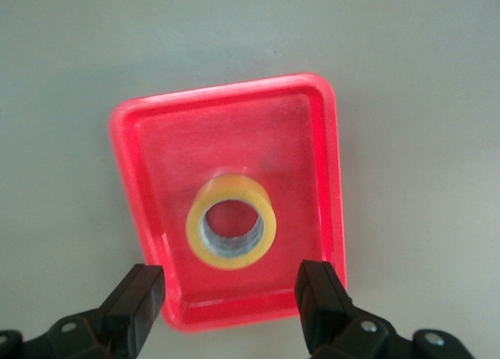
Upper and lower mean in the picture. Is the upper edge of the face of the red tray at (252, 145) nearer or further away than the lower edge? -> nearer
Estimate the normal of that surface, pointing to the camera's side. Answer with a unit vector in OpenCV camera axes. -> [0.04, 0.31, -0.95]
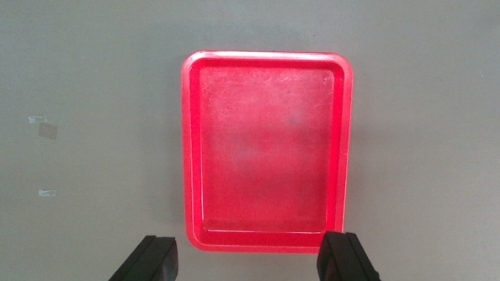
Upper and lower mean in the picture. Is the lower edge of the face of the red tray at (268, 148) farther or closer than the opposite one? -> farther
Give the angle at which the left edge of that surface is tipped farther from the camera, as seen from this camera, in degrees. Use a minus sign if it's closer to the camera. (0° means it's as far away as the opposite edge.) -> 1
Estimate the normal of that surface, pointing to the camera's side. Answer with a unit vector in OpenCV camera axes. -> [-0.08, 0.19, -0.98]
